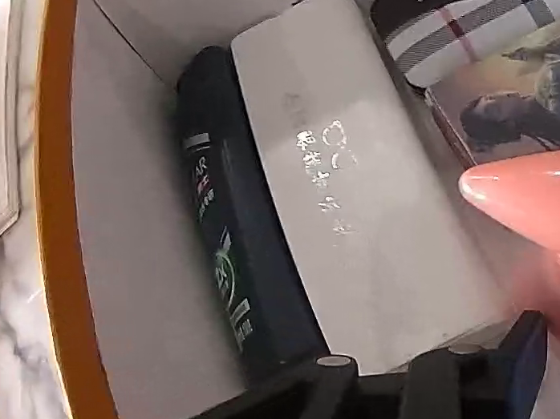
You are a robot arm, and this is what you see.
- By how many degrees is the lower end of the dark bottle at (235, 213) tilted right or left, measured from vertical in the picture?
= 16 deg right.
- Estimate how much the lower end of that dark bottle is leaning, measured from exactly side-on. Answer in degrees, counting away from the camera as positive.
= -34
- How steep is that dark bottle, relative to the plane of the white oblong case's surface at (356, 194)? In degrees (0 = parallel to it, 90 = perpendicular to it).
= 0 deg.
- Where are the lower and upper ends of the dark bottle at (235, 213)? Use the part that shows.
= (291, 372) and (197, 50)
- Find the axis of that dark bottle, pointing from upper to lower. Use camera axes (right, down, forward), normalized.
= [0.29, 0.81, -0.50]
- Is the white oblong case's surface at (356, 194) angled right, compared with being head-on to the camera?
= Nope.
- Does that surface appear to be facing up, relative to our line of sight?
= Yep.
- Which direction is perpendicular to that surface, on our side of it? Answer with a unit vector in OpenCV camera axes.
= [-0.35, -0.40, -0.85]
